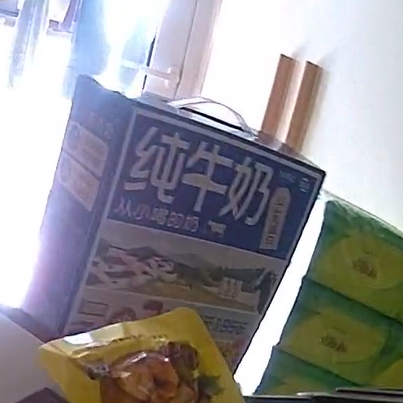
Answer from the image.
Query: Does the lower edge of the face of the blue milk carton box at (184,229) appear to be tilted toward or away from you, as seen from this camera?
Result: away
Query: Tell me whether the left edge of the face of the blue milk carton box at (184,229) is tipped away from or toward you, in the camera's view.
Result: toward
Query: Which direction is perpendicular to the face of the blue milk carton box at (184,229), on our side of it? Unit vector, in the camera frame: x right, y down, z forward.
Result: x=0.53, y=0.39, z=-0.76
